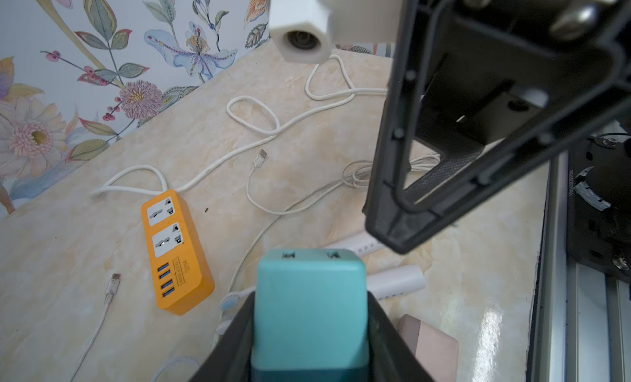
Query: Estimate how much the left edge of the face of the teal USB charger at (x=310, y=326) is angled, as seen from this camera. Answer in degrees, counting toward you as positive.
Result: 4
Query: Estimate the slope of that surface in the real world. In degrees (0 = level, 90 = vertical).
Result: 35°.
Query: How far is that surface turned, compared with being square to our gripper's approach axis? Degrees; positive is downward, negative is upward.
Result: -33
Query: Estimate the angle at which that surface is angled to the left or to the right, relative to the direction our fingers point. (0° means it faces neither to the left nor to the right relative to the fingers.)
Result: Right by 5°.
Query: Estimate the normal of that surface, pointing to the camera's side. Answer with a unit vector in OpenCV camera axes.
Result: (0.09, -0.06, -0.99)
